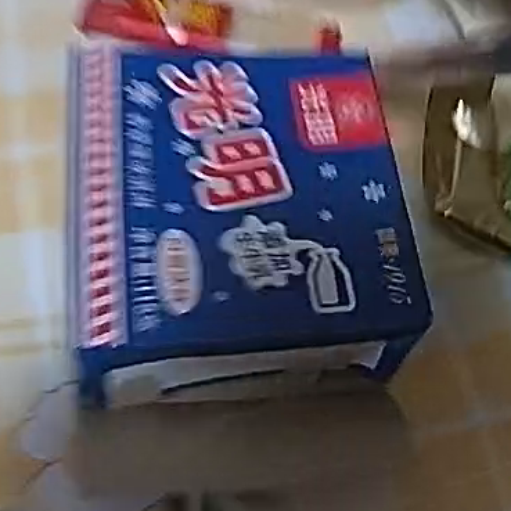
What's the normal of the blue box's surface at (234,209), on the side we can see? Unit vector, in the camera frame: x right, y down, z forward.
x=0.13, y=-0.48, z=-0.87
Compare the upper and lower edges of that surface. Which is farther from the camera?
upper
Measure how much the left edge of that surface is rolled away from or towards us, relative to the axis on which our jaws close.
towards by 5 degrees
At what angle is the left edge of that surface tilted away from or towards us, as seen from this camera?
towards by 8 degrees
